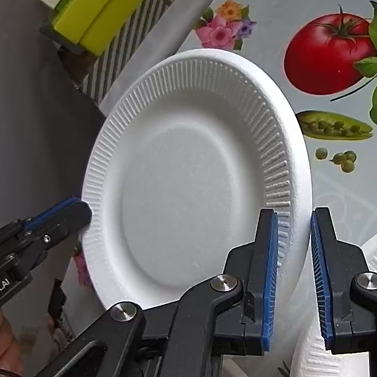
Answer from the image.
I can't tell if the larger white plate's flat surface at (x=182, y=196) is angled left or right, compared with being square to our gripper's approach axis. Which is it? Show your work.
Normal (right, down, forward): [-0.68, -0.16, -0.71]
Fingers: [0.29, -0.41, 0.87]
Result: left
